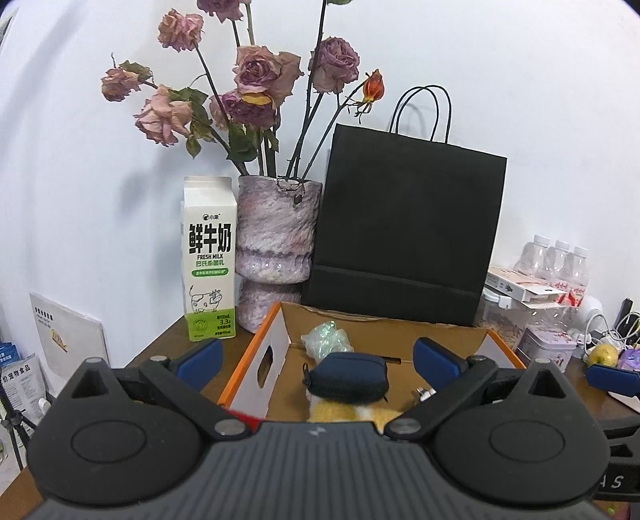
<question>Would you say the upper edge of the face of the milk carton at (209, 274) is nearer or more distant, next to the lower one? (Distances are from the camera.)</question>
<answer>nearer</answer>
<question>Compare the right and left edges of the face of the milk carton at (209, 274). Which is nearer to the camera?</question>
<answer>left</answer>
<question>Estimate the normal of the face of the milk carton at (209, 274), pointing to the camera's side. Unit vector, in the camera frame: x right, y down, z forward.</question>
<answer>[0.49, 0.27, -0.83]</answer>
